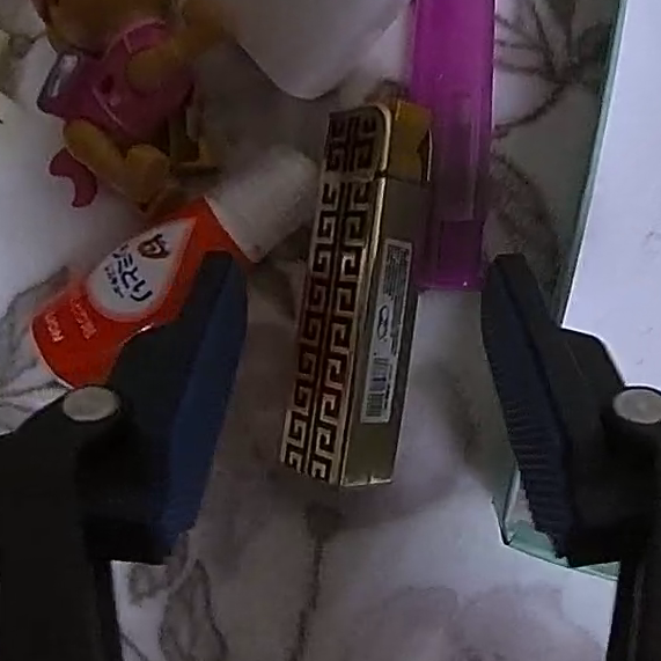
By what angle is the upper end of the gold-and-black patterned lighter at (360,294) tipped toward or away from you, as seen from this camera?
0 deg

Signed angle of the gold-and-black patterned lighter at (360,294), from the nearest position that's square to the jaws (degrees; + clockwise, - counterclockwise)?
8

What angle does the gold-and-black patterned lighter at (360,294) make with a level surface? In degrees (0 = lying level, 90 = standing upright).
3 deg

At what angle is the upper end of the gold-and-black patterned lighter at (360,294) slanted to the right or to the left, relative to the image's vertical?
7 deg to the right

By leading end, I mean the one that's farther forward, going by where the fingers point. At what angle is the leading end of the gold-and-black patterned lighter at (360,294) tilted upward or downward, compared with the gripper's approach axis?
58 deg upward

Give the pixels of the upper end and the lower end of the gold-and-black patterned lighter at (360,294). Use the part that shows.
(382,98) and (336,489)

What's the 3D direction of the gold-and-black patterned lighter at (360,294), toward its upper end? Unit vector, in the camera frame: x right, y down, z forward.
[0.12, -0.99, -0.05]

